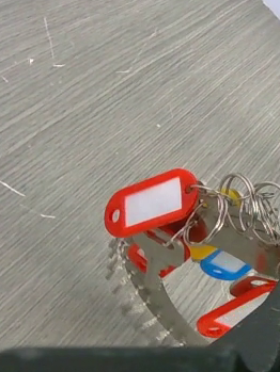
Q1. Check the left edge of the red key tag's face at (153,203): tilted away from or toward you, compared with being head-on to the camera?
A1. Away.

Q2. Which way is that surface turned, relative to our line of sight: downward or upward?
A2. Up.

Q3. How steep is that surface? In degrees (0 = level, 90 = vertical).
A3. 58°.

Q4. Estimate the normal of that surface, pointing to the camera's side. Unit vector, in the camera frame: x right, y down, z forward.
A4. (-0.64, -0.39, -0.66)

